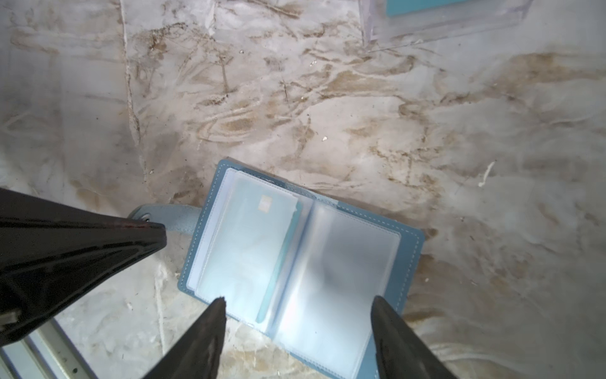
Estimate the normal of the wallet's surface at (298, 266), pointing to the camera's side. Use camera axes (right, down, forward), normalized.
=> x=-0.19, y=-0.09, z=-0.98
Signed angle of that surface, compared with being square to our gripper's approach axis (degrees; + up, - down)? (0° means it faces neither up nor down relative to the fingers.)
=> 33
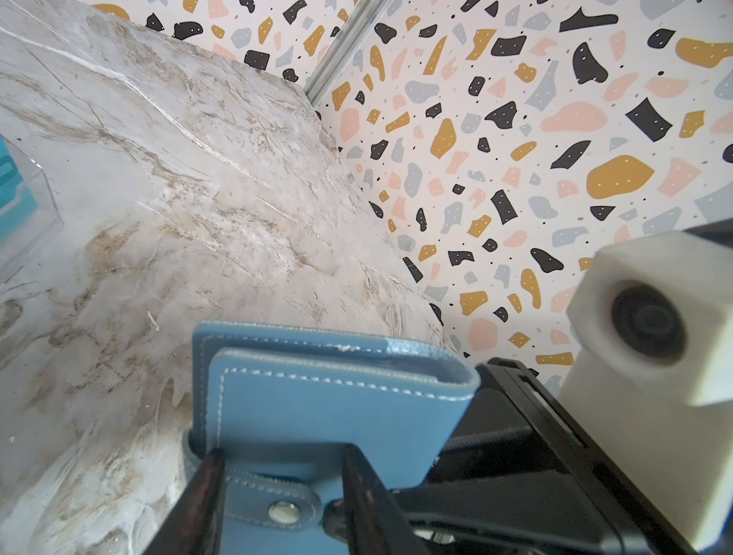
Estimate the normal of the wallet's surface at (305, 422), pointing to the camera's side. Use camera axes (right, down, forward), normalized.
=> x=0.24, y=0.45, z=-0.86
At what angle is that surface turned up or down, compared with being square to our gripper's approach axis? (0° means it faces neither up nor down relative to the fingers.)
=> 2 degrees down.
